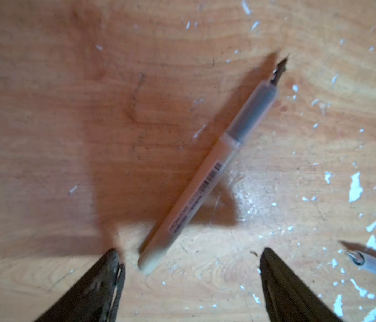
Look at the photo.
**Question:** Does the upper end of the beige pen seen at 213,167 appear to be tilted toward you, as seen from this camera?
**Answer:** Yes.

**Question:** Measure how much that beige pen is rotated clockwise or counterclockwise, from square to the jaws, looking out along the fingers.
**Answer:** 35° CW.

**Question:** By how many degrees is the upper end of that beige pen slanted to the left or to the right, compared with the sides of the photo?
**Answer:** 35° right.

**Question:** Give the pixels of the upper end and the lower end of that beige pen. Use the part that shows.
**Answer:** 288,59 and 141,271

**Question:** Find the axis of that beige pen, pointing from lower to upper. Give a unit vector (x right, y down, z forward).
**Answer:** (0.56, -0.80, -0.23)

